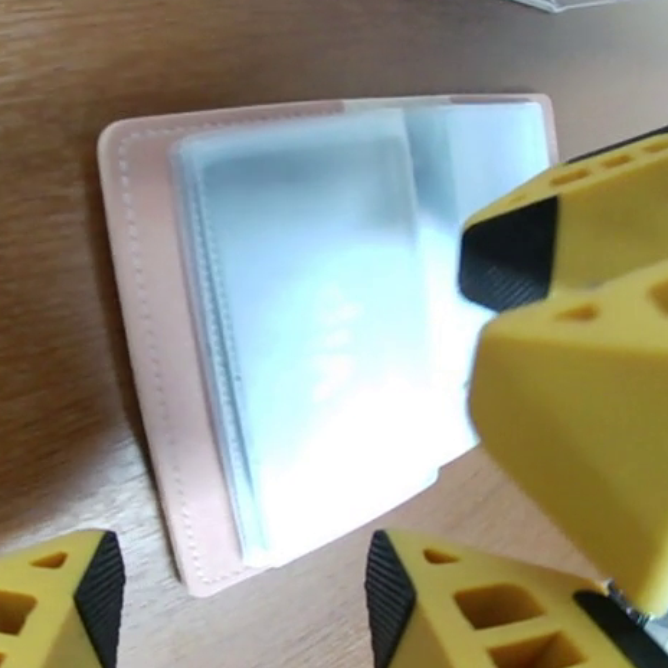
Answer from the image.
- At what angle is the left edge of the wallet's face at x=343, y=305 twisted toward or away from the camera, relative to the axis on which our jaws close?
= Toward by 32 deg.
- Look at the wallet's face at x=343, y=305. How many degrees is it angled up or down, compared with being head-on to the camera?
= Down by 7 deg.
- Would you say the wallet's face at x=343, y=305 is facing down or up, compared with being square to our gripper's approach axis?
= Up.
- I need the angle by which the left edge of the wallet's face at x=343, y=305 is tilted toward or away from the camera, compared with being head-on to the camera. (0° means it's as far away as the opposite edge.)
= Toward by 41 deg.
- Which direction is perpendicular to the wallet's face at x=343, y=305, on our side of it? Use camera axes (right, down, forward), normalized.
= x=0.64, y=0.13, z=-0.75
